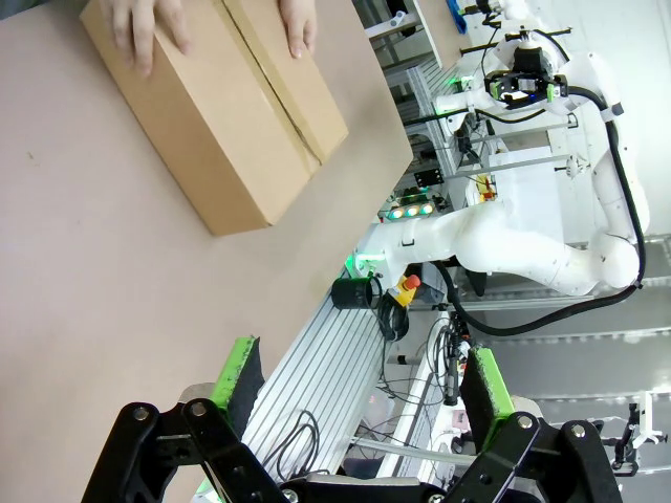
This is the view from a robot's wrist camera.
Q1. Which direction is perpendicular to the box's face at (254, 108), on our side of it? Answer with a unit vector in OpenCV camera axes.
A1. (0.80, -0.08, -0.59)

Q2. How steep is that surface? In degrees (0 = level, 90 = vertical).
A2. 1 degree

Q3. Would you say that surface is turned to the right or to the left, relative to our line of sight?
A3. To the right

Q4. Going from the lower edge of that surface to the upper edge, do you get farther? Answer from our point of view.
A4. Yes

